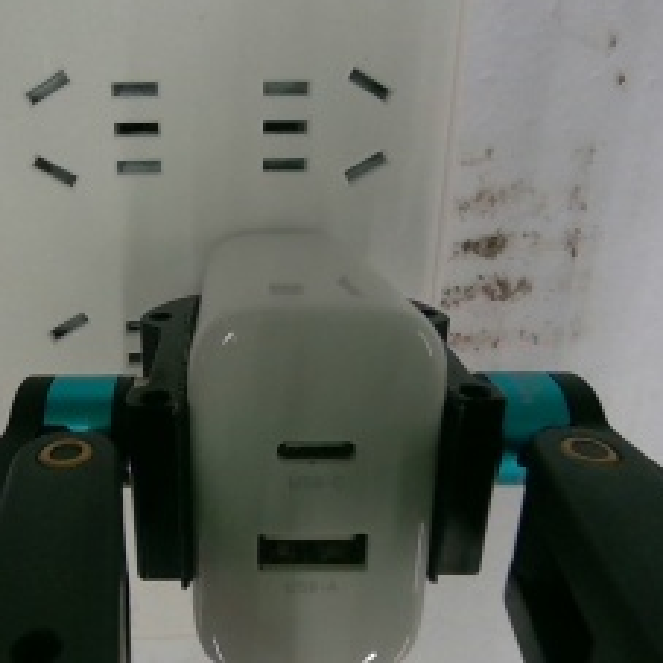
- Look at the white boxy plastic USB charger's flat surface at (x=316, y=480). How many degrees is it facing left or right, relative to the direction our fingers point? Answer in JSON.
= {"direction": "right", "degrees": 1}
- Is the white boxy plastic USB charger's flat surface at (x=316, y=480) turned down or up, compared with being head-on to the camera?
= Down
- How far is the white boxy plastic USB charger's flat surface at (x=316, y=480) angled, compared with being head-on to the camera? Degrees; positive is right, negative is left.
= 11
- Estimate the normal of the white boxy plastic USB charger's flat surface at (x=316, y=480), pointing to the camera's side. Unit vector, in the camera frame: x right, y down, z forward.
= (0.19, 0.28, -0.94)
